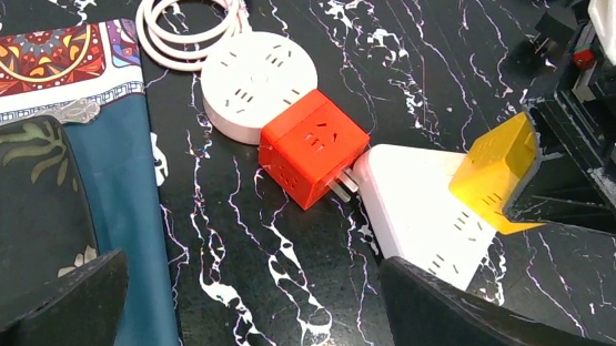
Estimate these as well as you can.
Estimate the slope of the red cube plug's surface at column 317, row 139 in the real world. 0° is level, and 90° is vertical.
2 degrees.
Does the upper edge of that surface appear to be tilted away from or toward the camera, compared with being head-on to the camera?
Away from the camera.
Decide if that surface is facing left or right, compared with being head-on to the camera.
Right.
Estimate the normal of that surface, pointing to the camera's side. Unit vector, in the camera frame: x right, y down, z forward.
[0.11, -0.42, -0.90]
